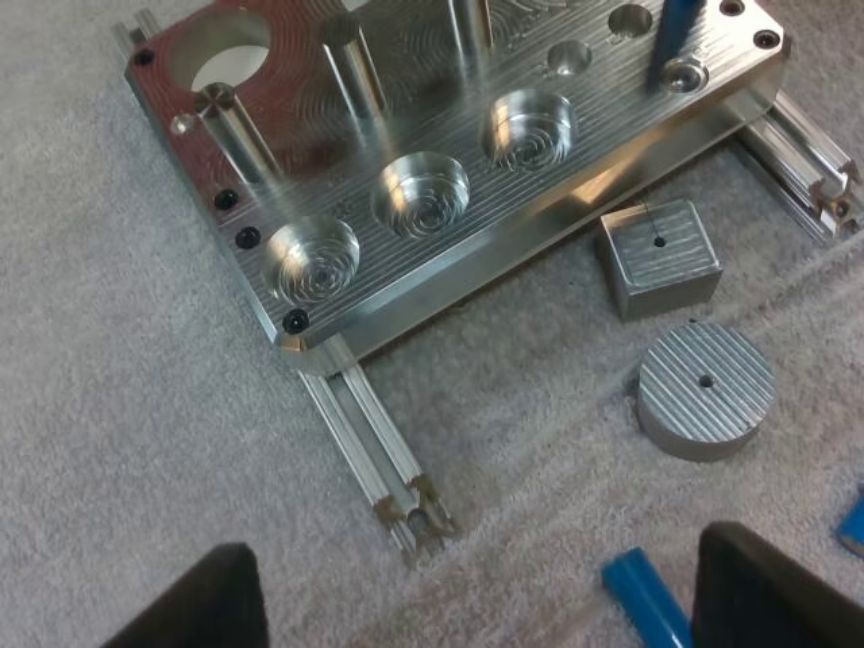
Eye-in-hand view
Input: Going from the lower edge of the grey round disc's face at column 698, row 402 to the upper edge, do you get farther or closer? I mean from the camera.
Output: farther
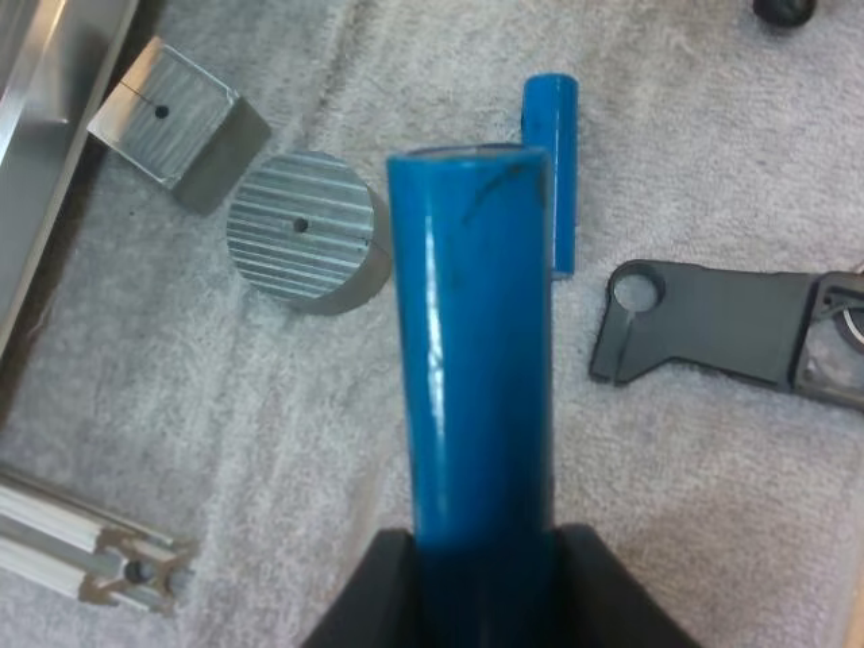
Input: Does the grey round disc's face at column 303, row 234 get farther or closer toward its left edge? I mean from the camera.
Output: farther
